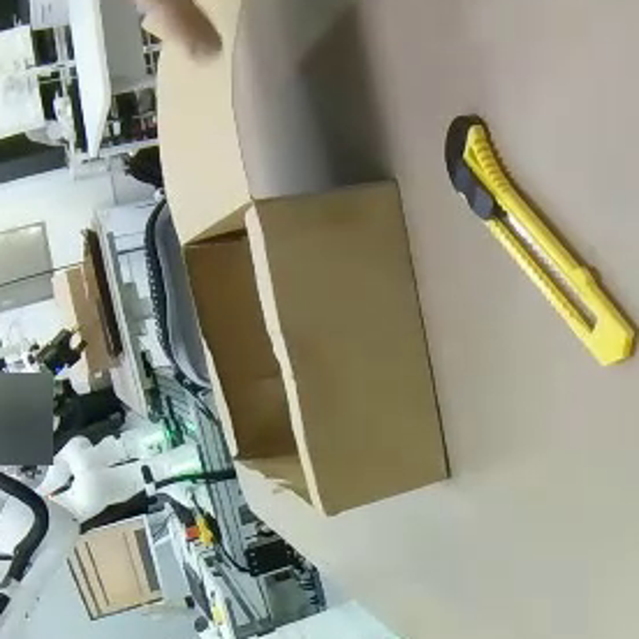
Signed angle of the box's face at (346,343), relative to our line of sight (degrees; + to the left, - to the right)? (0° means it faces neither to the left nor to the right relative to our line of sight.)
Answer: -20
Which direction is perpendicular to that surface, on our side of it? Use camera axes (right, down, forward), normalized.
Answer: [0.31, -0.01, -0.95]
